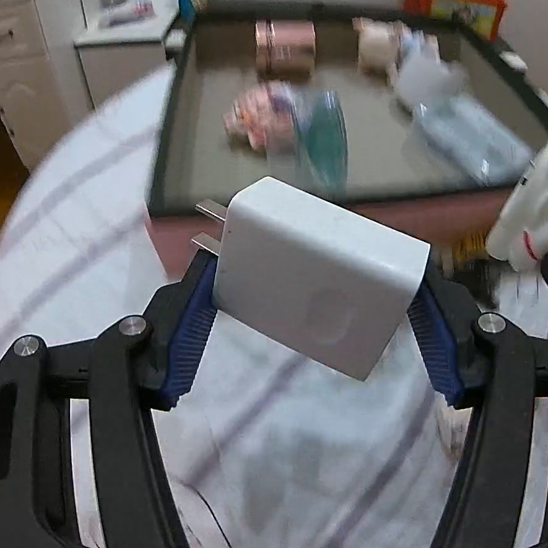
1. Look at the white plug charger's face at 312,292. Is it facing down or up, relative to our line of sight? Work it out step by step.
Normal (right, down, forward): x=-0.43, y=0.55, z=-0.72
Result: down
